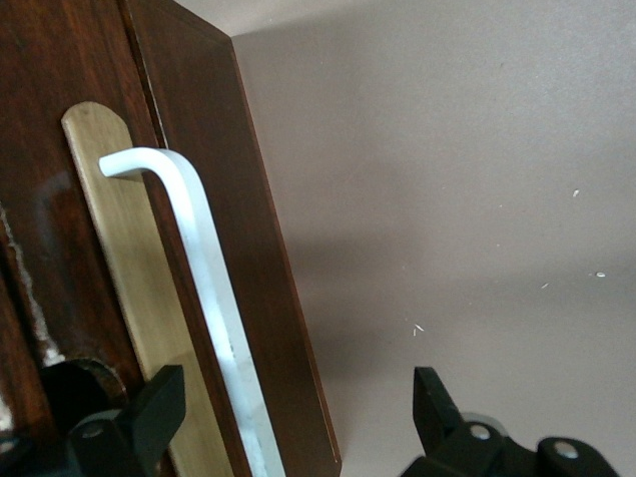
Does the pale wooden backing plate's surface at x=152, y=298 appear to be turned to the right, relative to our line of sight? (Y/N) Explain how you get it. Normal (right, down, forward): (0.93, -0.20, -0.31)
Result: Y
